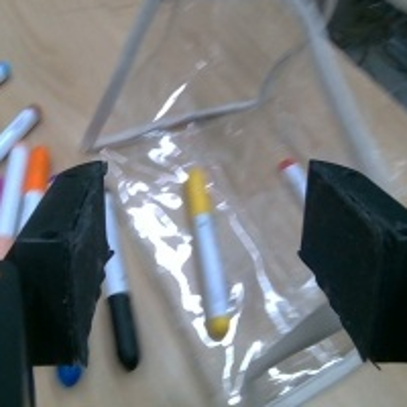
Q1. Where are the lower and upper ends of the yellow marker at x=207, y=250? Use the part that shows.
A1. x=223, y=338 and x=192, y=168

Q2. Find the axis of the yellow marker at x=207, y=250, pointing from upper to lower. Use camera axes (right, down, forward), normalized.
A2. [0.16, 0.86, -0.48]

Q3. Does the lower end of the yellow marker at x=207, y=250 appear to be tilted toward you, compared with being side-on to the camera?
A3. yes

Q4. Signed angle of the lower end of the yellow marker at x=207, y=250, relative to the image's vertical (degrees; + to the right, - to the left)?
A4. 11

